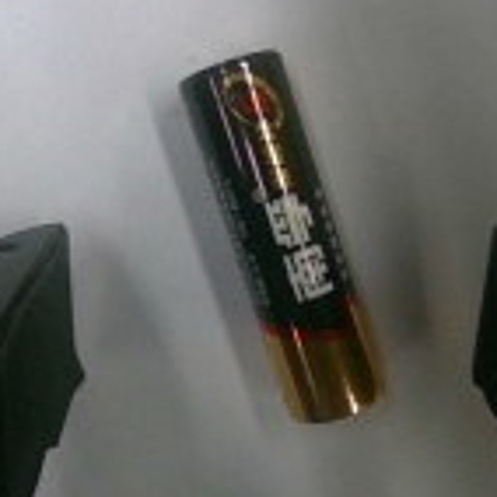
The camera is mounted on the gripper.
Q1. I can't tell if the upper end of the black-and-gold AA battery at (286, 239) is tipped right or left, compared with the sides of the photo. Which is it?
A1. left

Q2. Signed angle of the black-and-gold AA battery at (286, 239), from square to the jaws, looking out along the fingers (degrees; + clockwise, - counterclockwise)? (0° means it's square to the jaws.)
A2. -21

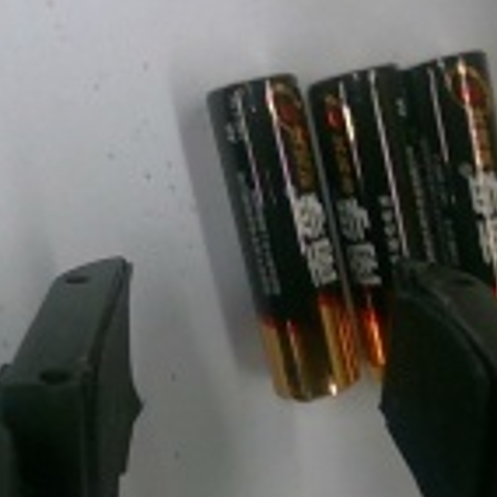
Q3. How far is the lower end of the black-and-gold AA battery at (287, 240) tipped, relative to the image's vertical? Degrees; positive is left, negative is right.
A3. -13

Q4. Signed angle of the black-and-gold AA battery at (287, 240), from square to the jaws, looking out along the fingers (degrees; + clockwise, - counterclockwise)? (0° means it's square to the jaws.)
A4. -14

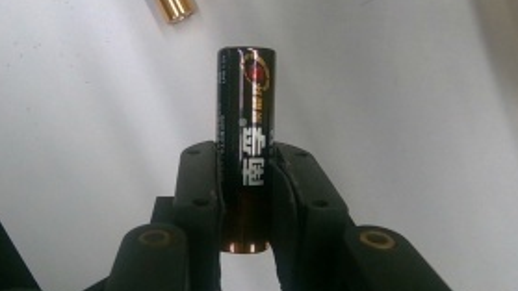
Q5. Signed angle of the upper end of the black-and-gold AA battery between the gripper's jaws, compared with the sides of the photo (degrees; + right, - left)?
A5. -2

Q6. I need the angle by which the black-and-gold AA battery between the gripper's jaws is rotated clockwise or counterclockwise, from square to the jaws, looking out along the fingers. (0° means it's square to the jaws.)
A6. 3° counterclockwise

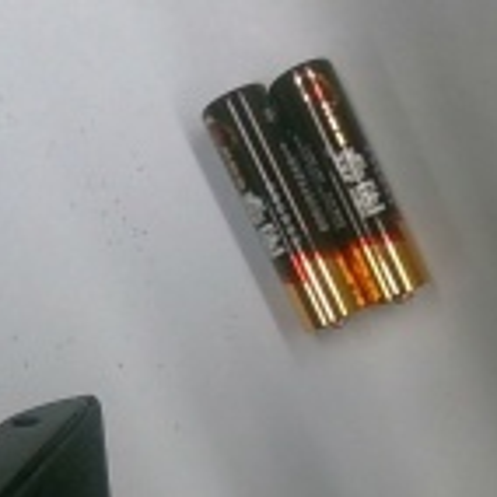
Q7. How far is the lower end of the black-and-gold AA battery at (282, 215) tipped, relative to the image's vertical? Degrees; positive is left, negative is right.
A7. -27

